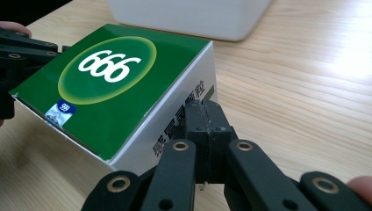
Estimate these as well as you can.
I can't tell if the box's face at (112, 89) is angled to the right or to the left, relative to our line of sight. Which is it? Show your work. Normal (right, down, forward): (-0.12, -0.58, -0.80)
Result: to the left
